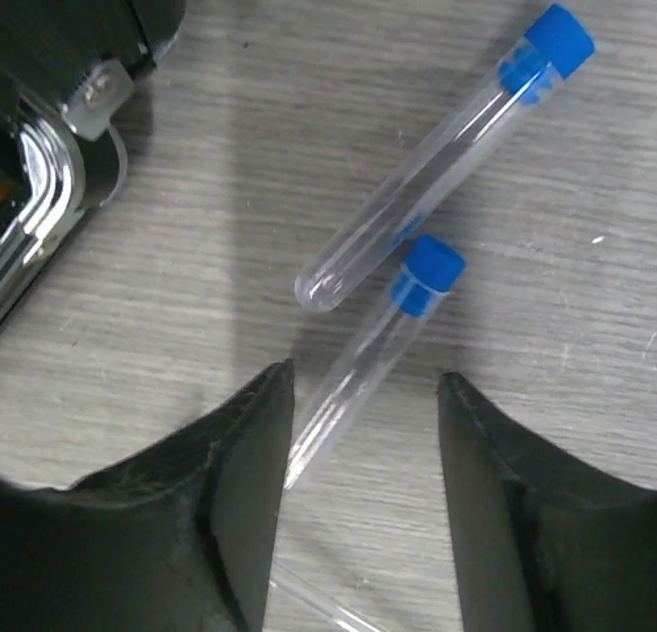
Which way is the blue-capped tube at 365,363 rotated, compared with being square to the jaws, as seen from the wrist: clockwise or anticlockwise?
clockwise
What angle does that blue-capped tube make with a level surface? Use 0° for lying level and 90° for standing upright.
3°
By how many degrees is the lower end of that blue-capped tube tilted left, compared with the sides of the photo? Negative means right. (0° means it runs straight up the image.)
35
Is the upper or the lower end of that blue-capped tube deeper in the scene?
lower
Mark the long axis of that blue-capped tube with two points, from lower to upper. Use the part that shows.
280,485 and 448,245
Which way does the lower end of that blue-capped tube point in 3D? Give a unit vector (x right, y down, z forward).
[-0.47, 0.75, 0.46]
